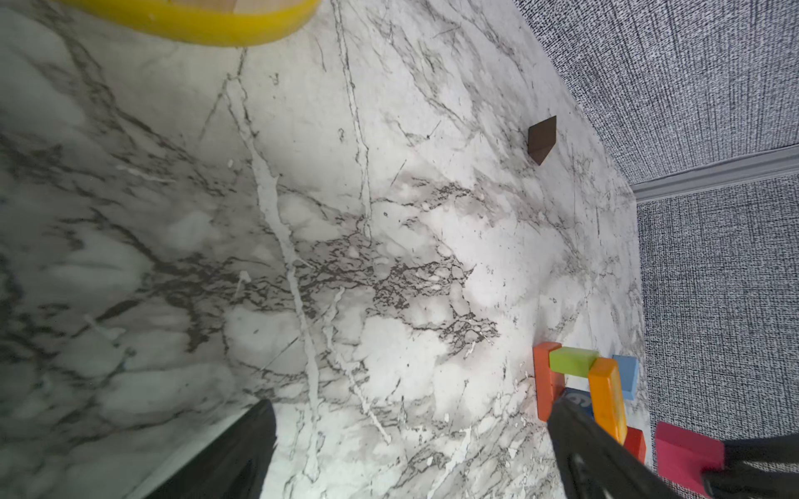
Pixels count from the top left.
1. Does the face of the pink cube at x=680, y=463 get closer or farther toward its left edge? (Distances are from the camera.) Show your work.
Normal (right, down, forward): (-0.75, 0.32, -0.58)
Result: farther
